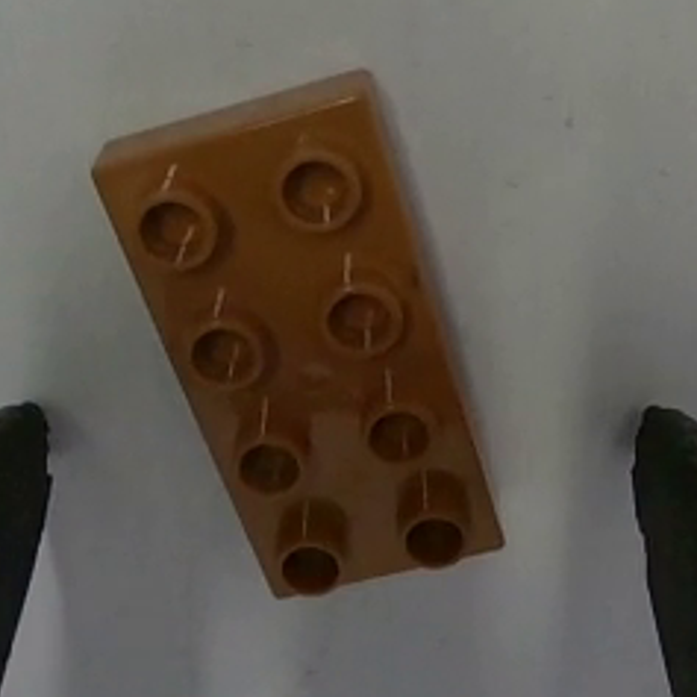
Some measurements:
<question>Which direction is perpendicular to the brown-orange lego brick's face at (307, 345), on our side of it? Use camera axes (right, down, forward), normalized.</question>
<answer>[-0.03, 0.50, -0.87]</answer>
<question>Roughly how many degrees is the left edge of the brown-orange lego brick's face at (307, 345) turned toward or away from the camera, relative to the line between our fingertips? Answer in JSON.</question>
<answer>{"direction": "none", "degrees": 0}</answer>
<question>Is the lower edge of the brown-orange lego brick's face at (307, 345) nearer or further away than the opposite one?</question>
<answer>Further away.</answer>
